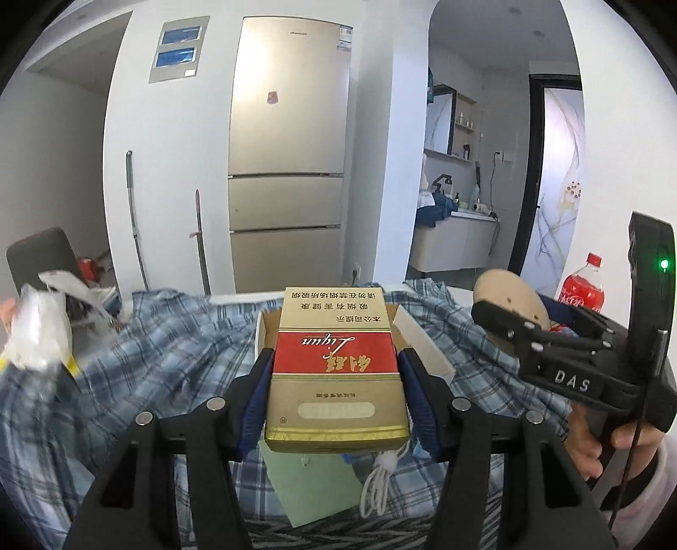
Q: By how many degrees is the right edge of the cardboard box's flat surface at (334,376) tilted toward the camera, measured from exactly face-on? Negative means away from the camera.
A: -1
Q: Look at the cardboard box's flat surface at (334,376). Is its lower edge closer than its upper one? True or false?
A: true
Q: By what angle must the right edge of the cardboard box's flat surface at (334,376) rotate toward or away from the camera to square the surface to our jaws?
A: turn it 1° toward the camera
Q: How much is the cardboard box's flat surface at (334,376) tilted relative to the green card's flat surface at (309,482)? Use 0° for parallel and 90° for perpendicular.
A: 21°
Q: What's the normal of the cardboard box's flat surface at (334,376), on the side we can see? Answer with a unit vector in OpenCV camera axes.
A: x=0.03, y=-0.77, z=-0.63
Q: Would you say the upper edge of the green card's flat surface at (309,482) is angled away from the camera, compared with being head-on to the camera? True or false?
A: true
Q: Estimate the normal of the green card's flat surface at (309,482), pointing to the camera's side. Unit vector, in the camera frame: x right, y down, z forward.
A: x=0.08, y=-0.94, z=-0.32
